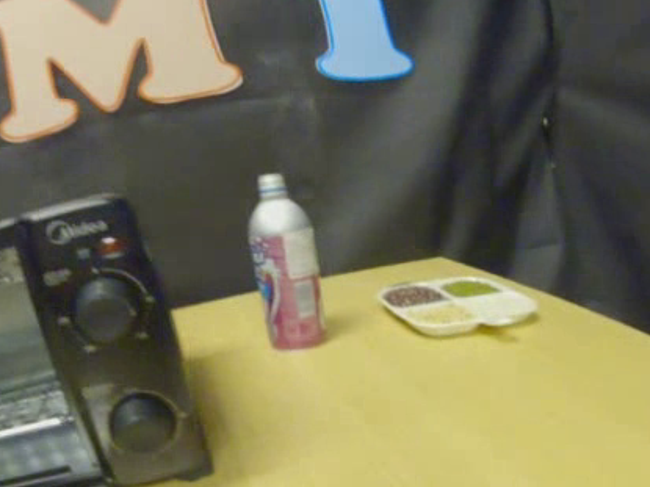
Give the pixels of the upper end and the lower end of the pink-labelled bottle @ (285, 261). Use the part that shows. (269, 174) and (301, 349)
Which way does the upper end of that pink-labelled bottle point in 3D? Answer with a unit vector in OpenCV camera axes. x=-0.14, y=-0.99, z=-0.05
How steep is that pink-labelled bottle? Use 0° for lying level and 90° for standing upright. 83°
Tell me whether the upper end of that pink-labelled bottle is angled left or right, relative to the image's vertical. Left
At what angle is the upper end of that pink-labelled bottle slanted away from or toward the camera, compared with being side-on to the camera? Toward the camera by 5°
